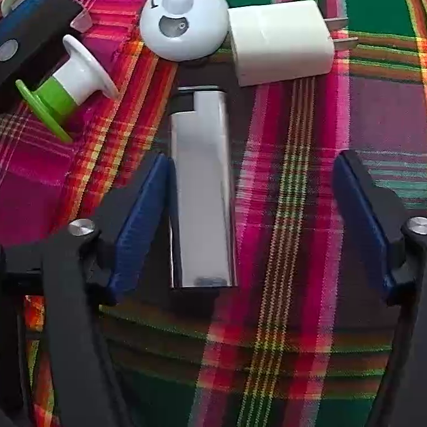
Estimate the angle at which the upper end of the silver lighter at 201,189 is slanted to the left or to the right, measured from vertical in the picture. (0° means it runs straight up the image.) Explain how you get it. Ends: upper 203,89; lower 202,288
Result: 0 degrees
